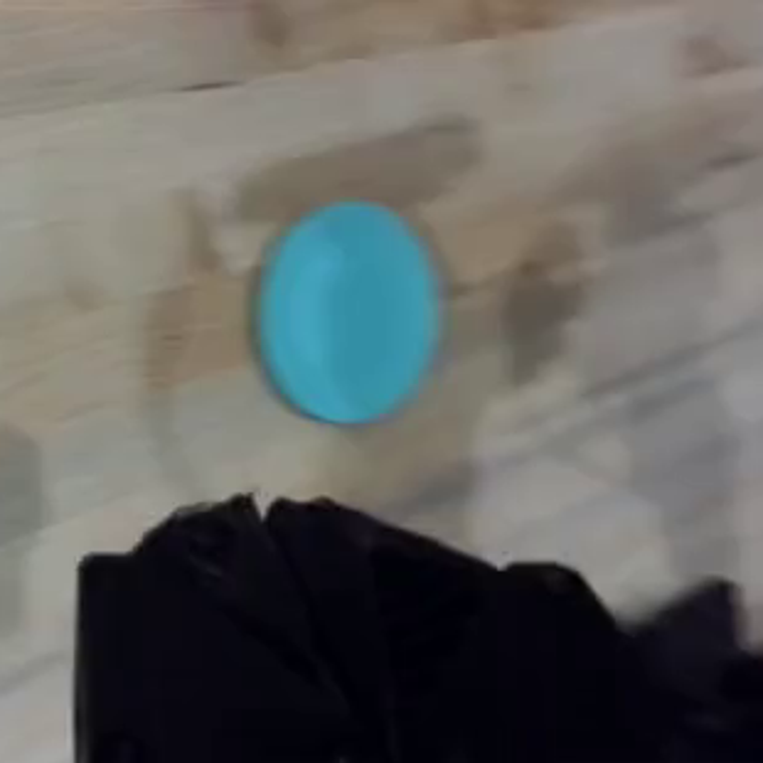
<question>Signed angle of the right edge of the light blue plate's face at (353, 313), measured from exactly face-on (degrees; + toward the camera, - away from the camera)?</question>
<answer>-41</answer>
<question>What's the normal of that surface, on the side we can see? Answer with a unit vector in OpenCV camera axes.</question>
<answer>[0.67, -0.01, -0.74]</answer>
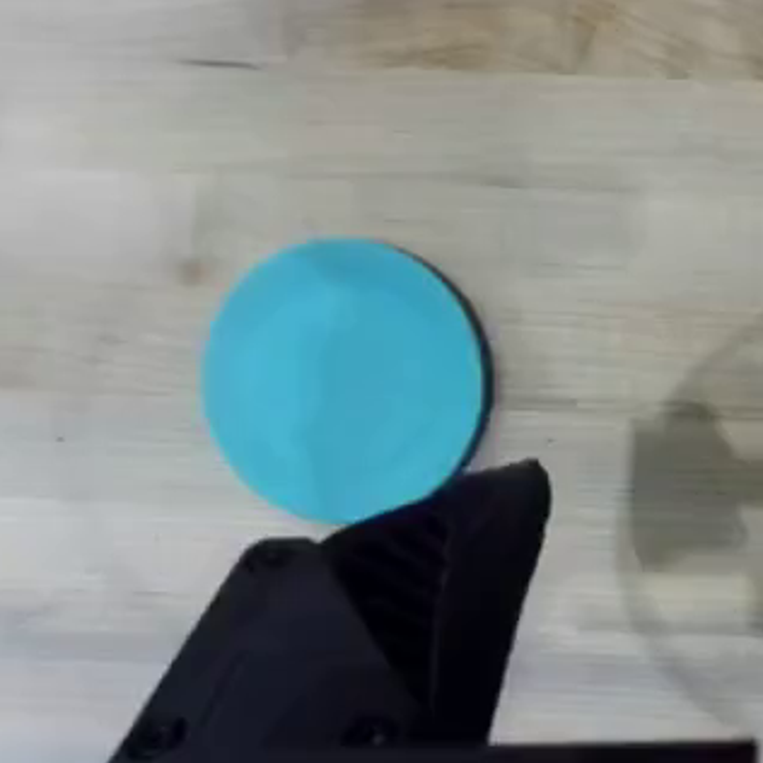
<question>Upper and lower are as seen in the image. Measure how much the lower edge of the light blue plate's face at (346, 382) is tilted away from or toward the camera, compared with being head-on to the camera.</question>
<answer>0 deg</answer>
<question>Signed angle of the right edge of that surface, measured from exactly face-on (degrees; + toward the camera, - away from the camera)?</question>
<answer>26</answer>
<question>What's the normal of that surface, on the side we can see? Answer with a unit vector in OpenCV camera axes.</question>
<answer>[-0.41, 0.00, -0.91]</answer>
